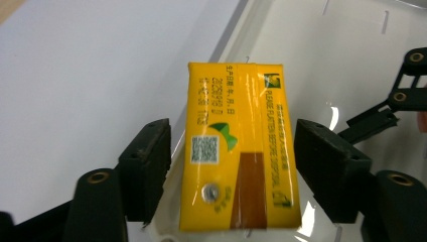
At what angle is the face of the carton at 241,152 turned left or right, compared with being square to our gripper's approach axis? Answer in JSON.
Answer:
{"direction": "right", "degrees": 2}
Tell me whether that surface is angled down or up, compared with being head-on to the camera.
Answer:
Up
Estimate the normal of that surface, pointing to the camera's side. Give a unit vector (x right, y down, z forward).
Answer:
(0.03, -0.31, -0.95)
